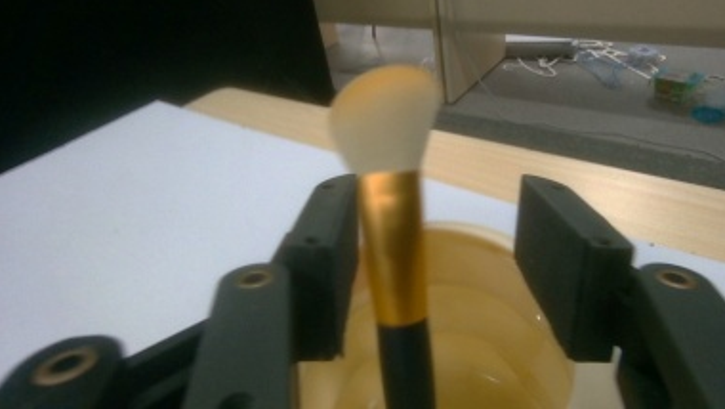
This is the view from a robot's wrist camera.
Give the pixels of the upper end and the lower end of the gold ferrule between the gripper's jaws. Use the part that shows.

(387, 173) and (401, 324)

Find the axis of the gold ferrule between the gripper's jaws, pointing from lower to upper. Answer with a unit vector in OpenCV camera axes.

[-0.10, -0.99, -0.12]

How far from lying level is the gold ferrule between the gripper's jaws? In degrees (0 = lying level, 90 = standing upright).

59°.

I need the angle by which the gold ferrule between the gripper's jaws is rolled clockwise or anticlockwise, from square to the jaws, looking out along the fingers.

Anticlockwise by 6°.

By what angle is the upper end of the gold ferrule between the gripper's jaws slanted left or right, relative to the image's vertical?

Left by 5°.

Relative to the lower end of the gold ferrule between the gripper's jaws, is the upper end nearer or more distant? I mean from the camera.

Nearer.

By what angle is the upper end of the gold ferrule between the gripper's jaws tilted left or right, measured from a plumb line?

Right by 3°.

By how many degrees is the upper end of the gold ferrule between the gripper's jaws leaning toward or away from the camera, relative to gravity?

Away from the camera by 31°.

